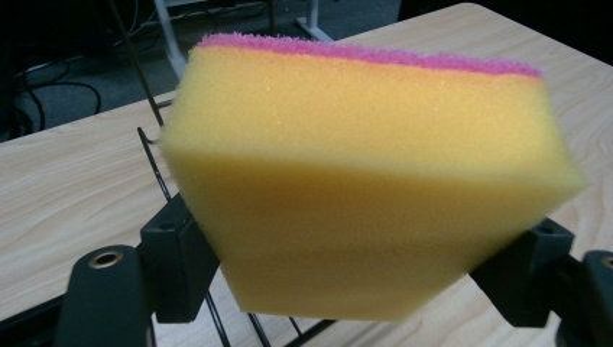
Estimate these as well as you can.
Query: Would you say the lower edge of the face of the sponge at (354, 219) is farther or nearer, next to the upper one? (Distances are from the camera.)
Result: Farther
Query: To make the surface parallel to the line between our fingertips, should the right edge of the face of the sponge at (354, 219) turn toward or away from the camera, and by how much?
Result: Turn it 3 degrees away from the camera
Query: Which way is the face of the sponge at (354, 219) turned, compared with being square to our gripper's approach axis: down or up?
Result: Down
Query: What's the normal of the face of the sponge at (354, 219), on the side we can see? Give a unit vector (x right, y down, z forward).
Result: x=-0.06, y=0.80, z=-0.60
